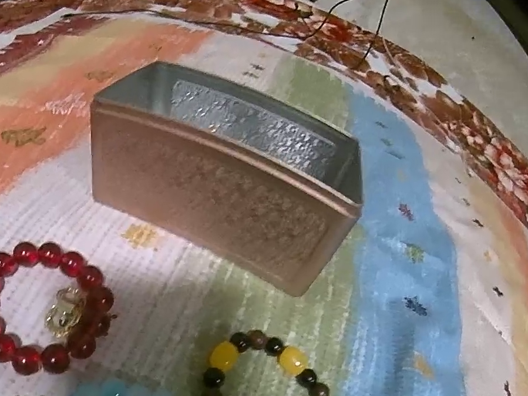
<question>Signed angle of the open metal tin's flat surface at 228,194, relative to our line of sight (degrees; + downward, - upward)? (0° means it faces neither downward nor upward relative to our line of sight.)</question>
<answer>31</answer>
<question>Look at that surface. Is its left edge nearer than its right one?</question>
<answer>no</answer>
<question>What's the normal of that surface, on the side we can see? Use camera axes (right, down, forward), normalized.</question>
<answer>(-0.23, 0.49, -0.84)</answer>
